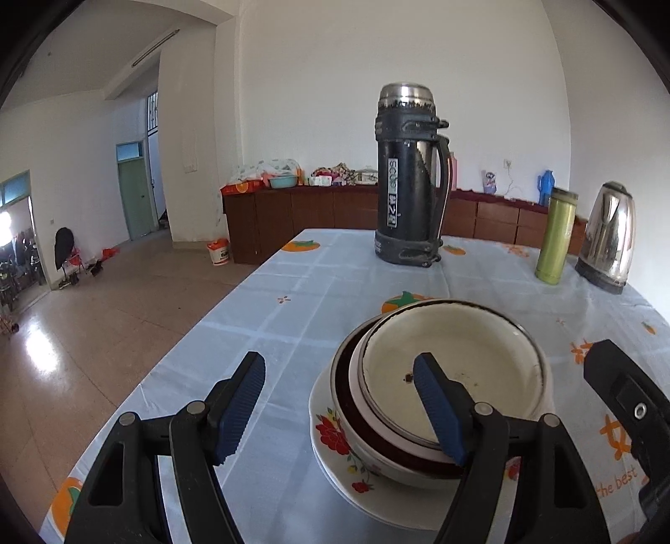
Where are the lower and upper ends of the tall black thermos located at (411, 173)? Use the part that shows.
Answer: (409, 266) and (406, 83)
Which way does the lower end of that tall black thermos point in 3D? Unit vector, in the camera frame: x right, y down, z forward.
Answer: [0.07, 0.92, 0.40]
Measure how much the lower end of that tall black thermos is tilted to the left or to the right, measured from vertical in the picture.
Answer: Right by 1 deg
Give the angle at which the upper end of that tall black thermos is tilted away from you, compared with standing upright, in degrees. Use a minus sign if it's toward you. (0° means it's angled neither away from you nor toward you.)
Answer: 1
